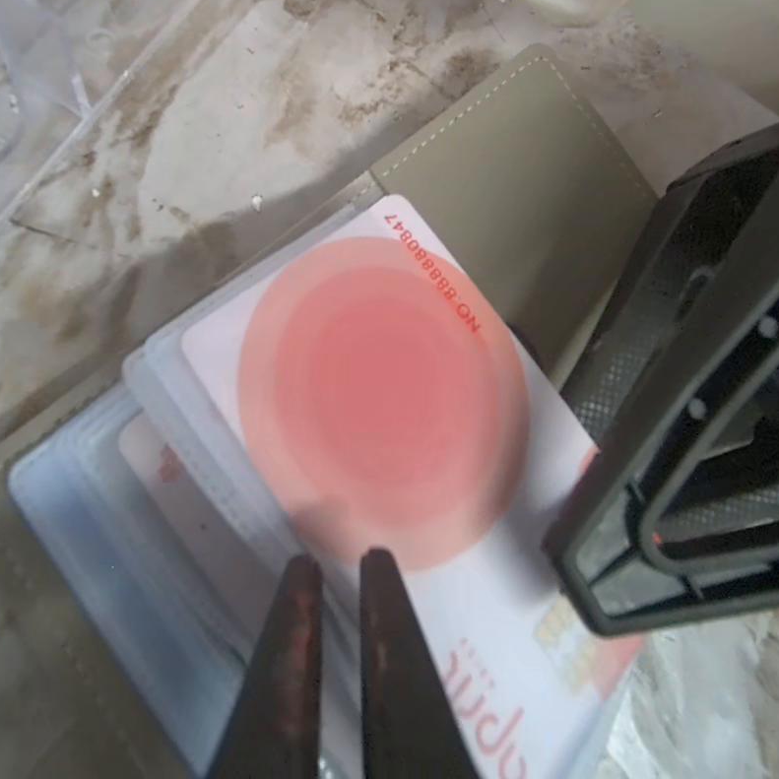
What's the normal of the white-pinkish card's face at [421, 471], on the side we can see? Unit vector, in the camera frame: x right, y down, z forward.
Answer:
[0.37, -0.19, -0.91]
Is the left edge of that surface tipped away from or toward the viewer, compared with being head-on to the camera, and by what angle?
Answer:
Toward by 24°.
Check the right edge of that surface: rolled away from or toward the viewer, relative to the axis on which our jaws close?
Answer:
Away.
